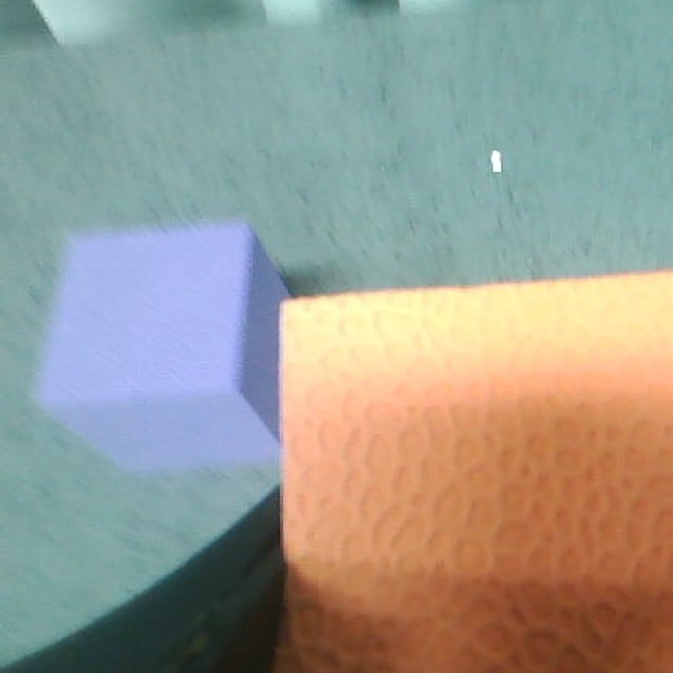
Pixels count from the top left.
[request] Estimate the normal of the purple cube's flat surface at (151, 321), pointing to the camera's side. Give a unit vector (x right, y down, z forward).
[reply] x=-0.25, y=-0.43, z=-0.87
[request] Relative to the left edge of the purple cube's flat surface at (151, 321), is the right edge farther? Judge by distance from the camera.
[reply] no
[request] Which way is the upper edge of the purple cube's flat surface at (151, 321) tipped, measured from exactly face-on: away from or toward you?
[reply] away
